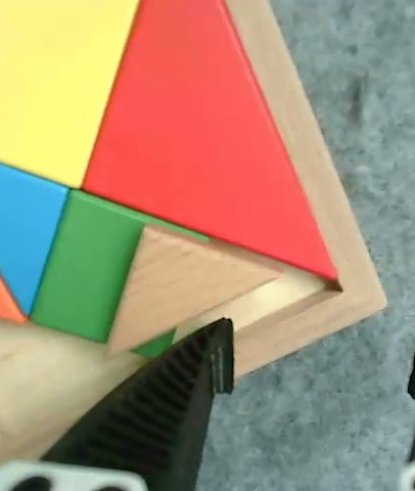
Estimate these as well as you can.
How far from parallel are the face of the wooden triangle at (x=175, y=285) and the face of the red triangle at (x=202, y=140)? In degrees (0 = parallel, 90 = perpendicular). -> 2 deg
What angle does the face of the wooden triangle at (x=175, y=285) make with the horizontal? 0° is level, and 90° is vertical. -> 3 deg
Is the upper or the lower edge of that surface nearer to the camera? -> upper
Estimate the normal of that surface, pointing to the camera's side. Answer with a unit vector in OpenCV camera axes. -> x=0.03, y=0.23, z=-0.97
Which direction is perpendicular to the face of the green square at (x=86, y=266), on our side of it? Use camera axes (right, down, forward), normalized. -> x=0.00, y=0.19, z=-0.98
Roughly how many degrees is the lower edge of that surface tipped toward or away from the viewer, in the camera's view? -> 14 deg away
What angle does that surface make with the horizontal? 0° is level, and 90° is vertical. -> 1 deg
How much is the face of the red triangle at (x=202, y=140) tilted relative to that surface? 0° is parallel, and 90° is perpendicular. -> 1 deg
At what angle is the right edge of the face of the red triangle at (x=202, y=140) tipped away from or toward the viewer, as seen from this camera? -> 1 deg away
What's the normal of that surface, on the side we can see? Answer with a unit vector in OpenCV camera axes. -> x=0.02, y=0.19, z=-0.98
